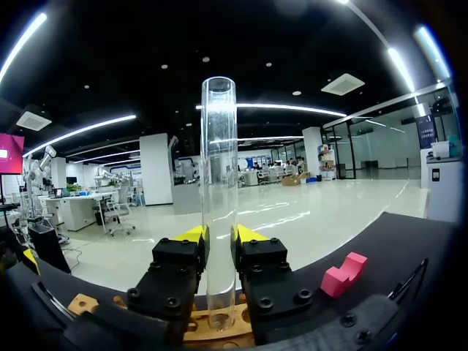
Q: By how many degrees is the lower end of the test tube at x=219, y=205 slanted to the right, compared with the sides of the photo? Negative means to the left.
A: 1
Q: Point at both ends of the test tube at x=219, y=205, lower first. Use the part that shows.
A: x=223, y=330 and x=218, y=77
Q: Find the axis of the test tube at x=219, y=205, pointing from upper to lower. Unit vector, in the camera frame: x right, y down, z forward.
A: (0.02, 1.00, -0.02)
